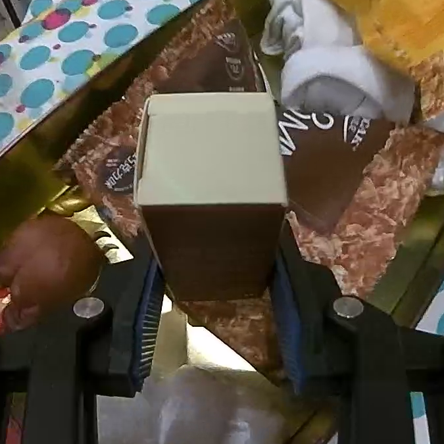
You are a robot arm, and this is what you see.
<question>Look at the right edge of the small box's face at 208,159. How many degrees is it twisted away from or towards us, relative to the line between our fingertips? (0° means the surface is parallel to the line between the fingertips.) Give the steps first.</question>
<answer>Normal (right, down, forward): (0.00, -0.42, -0.91)
Line between the fingertips: (1.00, 0.00, 0.02)
Result: 1 degree towards</answer>
